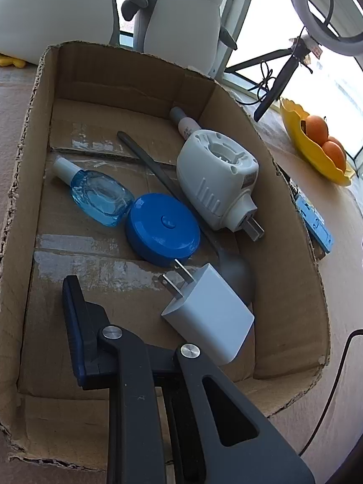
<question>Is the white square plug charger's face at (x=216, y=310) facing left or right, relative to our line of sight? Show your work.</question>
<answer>Normal (right, down, forward): [0.51, -0.45, -0.74]
Result: right</answer>
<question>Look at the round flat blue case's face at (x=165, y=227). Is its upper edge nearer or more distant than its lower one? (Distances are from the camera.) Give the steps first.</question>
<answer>Normal (right, down, forward): [0.48, -0.45, -0.75]
Result: more distant</answer>
